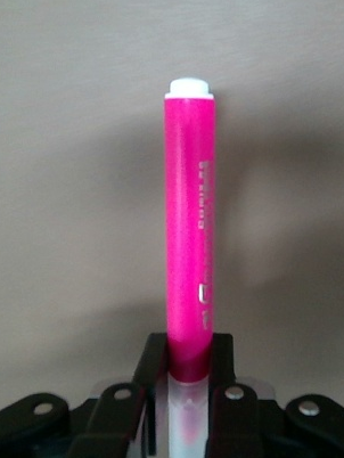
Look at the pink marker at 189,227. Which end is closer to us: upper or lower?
Upper.

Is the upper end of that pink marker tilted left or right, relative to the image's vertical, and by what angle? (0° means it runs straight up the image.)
Left by 1 degree.

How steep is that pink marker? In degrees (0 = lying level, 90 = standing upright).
0 degrees.

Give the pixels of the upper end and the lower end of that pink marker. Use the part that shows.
186,79 and 192,382

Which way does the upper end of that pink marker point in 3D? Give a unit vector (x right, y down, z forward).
(-0.03, -0.95, -0.30)

